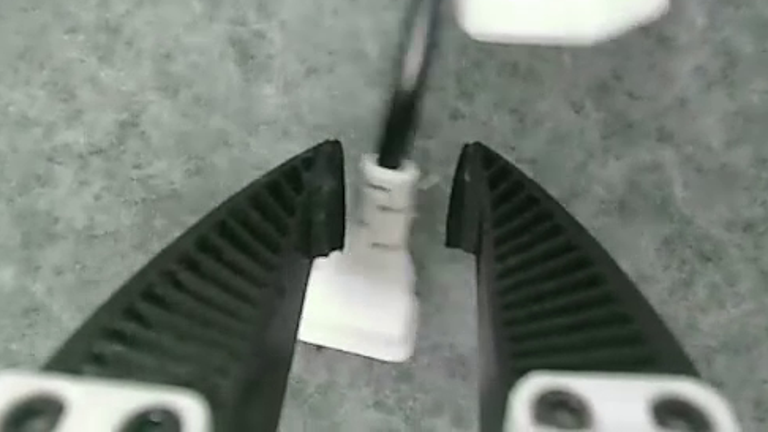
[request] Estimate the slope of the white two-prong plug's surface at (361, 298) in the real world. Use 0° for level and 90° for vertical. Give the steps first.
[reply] Normal (right, down, forward): x=-0.14, y=0.50, z=-0.85
Up: x=0.04, y=0.42, z=-0.91
Result: 12°.
